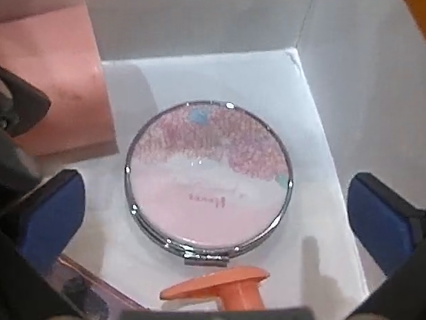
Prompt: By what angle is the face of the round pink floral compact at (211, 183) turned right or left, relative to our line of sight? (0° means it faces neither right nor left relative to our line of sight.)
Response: 6° right

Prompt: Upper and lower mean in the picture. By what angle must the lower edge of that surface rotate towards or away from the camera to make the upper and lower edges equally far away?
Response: Turn it 21° away from the camera

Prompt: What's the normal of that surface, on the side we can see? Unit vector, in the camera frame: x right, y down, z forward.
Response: x=0.09, y=-0.41, z=-0.91

